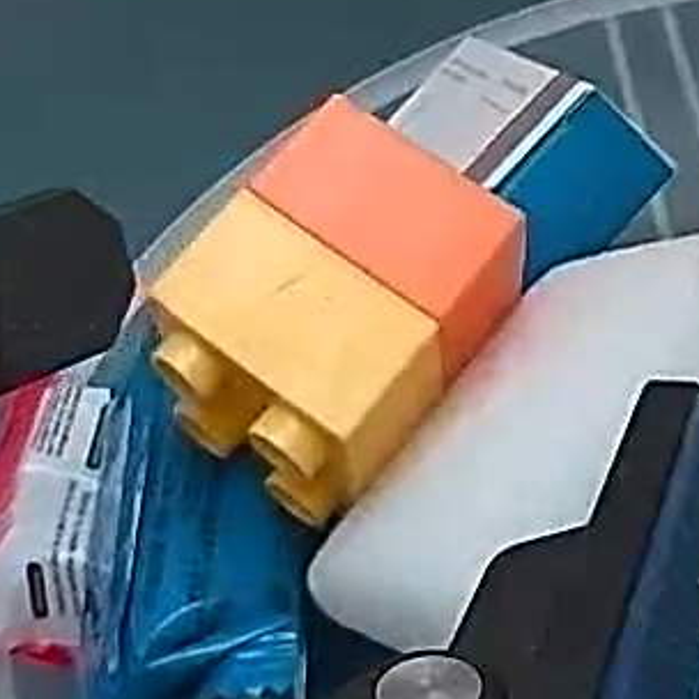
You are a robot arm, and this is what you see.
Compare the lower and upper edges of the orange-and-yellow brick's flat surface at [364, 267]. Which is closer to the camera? the lower edge
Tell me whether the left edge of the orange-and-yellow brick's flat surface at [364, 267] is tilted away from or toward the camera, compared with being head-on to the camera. away from the camera
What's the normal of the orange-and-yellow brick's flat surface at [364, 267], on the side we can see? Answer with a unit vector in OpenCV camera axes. [-0.17, -0.26, -0.95]
